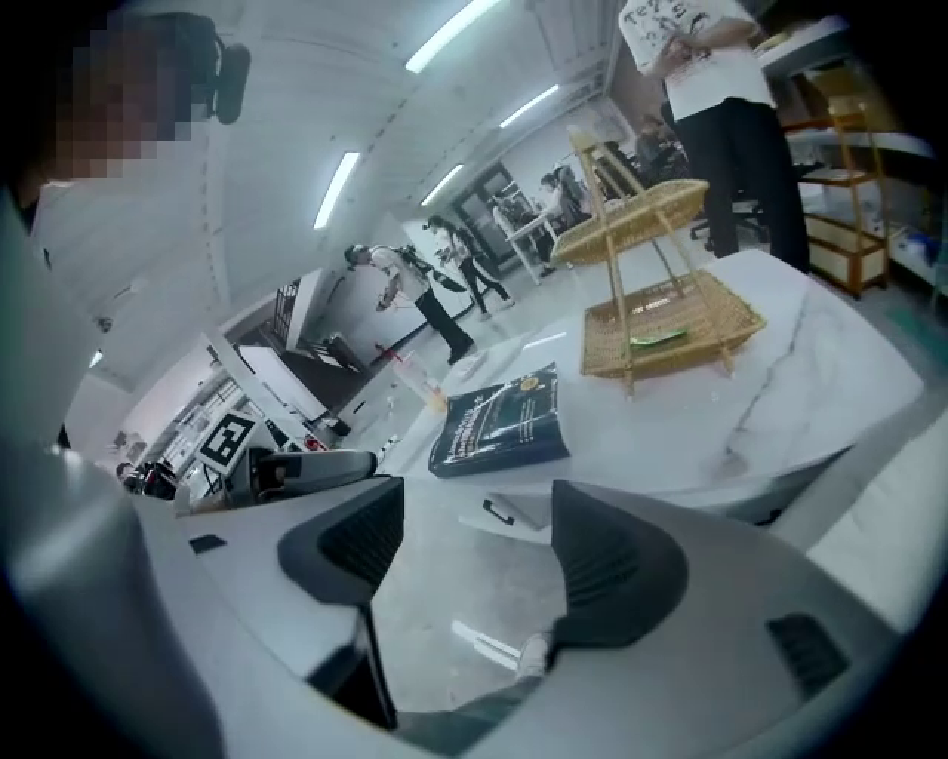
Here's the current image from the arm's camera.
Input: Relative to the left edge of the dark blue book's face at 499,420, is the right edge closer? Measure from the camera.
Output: yep
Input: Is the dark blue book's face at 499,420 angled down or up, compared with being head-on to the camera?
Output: up
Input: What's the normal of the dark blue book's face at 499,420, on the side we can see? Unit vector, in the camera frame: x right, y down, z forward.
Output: [-0.57, -0.72, -0.39]
